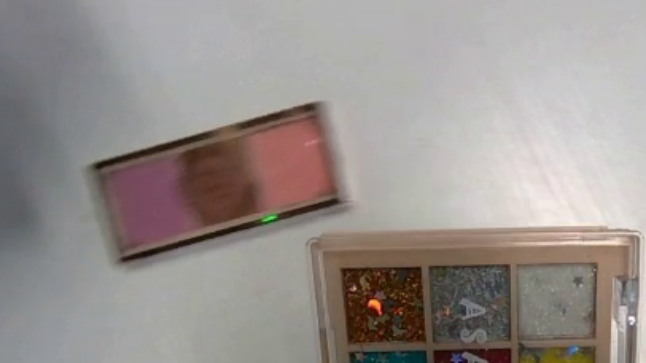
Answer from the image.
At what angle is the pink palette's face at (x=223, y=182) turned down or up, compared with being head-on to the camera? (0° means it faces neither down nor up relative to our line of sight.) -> up by 13 deg
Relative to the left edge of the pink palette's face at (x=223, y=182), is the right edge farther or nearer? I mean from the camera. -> nearer
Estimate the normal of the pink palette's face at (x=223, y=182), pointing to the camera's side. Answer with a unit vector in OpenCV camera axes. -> [-0.27, -0.21, -0.94]
